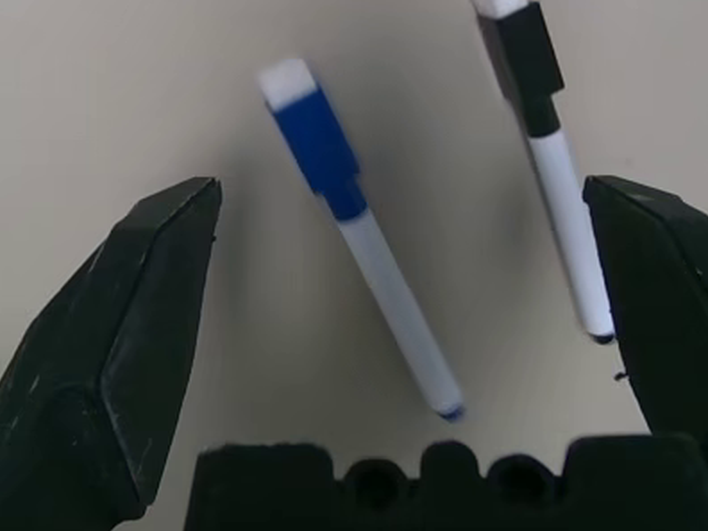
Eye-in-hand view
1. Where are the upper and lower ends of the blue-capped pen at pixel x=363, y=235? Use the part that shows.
x=278, y=63 and x=454, y=420
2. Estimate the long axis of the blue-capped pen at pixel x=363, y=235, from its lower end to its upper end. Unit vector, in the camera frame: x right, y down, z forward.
x=-0.37, y=-0.71, z=-0.59
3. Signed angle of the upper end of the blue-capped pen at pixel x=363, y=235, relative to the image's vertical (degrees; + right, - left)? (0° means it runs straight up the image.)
-26
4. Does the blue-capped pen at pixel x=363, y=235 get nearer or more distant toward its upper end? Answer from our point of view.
Nearer
